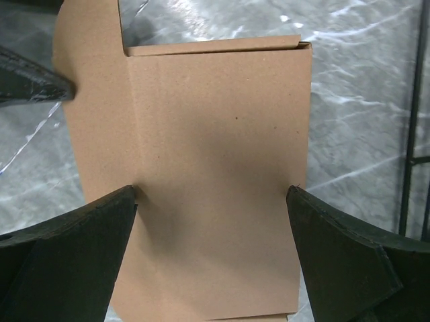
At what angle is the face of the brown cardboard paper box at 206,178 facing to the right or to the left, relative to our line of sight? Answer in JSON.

{"direction": "left", "degrees": 2}

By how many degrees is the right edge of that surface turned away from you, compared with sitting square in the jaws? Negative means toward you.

1

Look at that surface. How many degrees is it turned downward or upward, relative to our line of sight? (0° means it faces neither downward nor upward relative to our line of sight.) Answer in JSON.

{"direction": "down", "degrees": 22}

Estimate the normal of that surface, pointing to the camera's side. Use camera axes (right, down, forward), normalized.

x=0.00, y=0.31, z=-0.95

